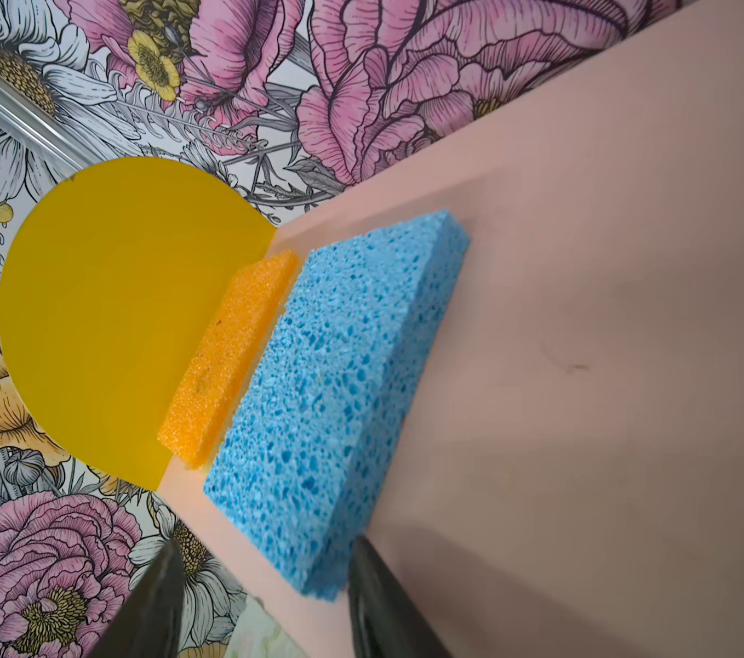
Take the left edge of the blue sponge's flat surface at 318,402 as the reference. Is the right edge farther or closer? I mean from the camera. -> Closer
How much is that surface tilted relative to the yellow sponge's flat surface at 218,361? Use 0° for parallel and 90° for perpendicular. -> 3°
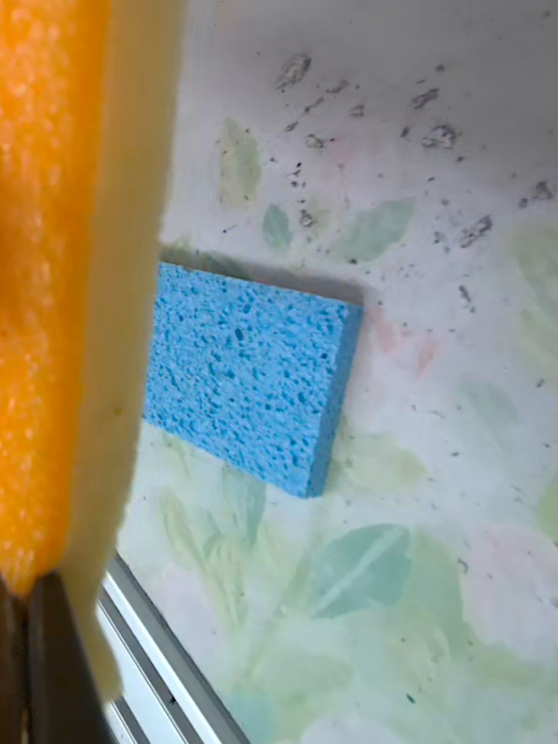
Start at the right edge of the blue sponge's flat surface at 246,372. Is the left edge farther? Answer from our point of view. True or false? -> True
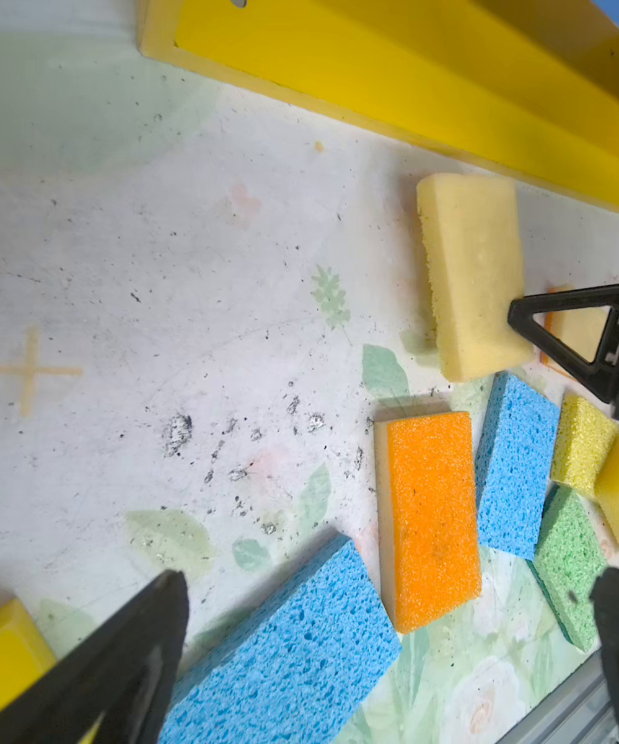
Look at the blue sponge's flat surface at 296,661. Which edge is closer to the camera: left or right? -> Left
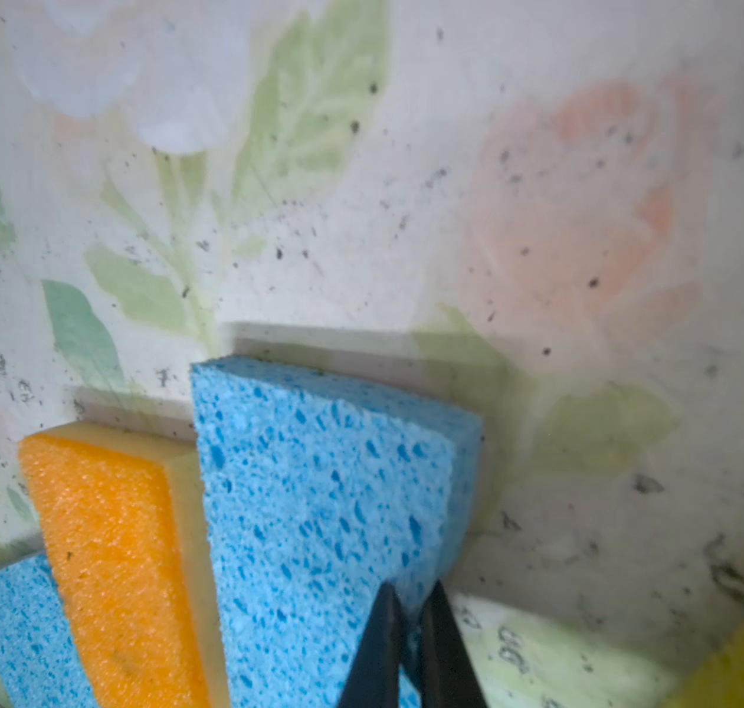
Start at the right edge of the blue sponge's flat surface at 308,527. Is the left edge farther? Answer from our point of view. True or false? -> True
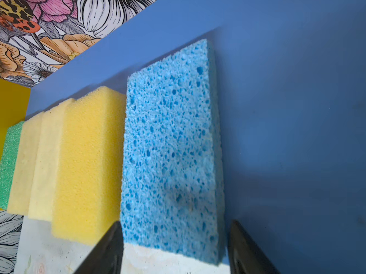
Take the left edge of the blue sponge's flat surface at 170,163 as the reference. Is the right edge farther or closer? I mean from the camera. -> Closer
